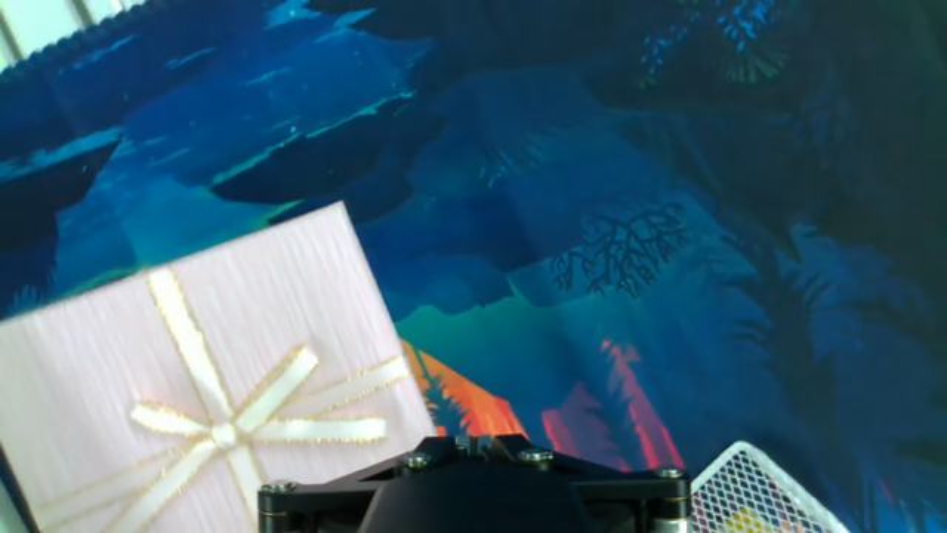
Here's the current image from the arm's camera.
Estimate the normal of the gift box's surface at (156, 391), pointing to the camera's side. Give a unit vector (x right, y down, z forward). x=0.15, y=-0.01, z=-0.99
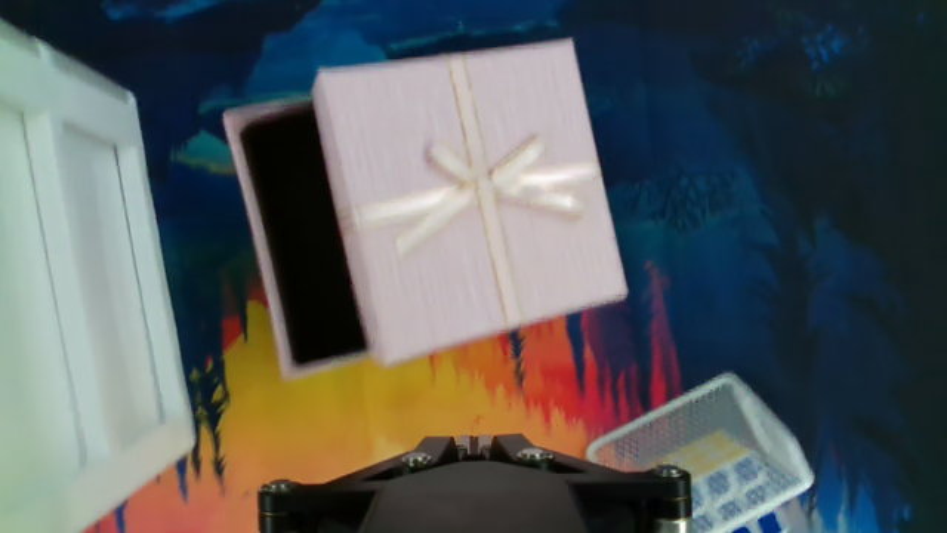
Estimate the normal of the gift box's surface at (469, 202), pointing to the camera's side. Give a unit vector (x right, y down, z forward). x=0.32, y=-0.06, z=-0.95
